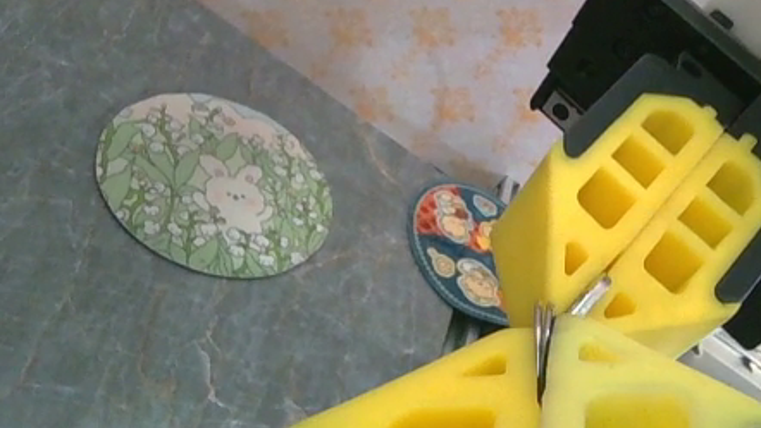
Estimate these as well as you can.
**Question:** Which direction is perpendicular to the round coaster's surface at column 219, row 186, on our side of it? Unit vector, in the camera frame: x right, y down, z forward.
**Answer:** [0.51, -0.57, -0.65]

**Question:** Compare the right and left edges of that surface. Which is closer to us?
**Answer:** Left.

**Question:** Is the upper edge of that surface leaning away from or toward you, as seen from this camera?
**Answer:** Away.

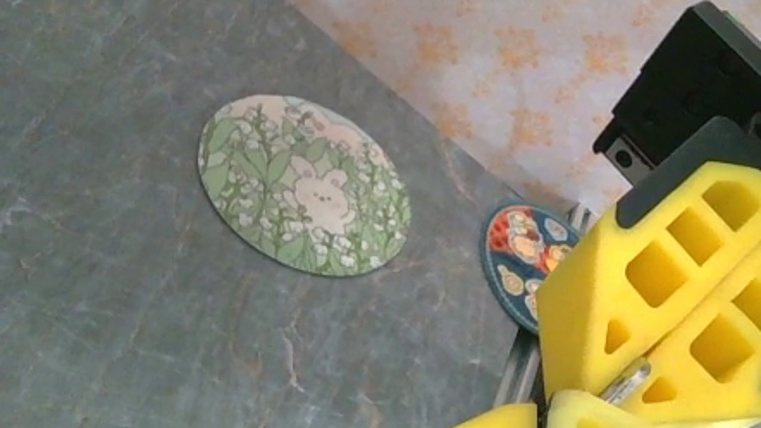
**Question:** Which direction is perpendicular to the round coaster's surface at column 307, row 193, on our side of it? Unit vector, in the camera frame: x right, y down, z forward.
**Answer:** [0.49, -0.55, -0.68]

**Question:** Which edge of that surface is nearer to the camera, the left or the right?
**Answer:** Left.

